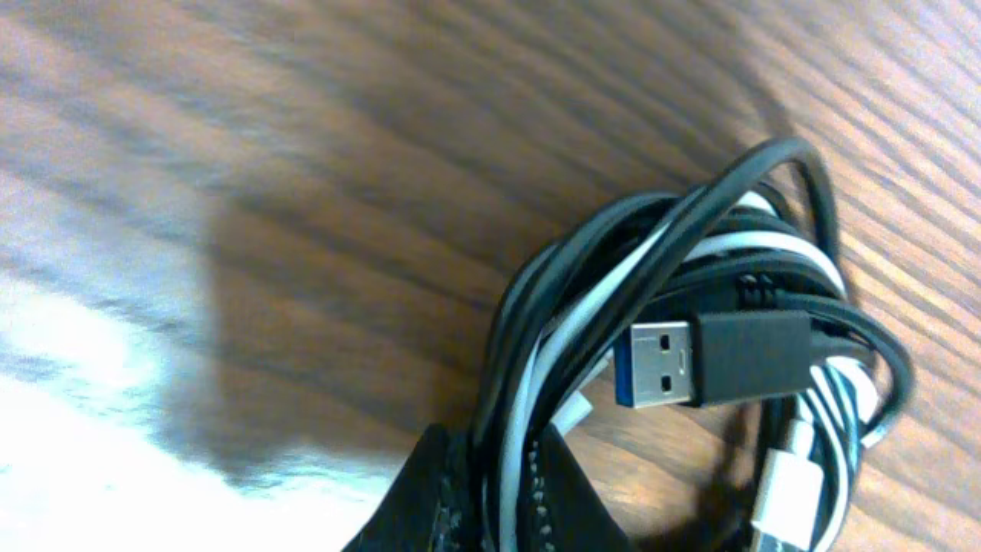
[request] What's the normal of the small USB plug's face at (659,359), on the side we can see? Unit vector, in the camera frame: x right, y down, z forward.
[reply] (0.21, 0.00, -0.98)
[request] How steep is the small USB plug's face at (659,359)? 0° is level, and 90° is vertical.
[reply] 13°.
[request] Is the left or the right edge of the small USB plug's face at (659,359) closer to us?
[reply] The left edge.
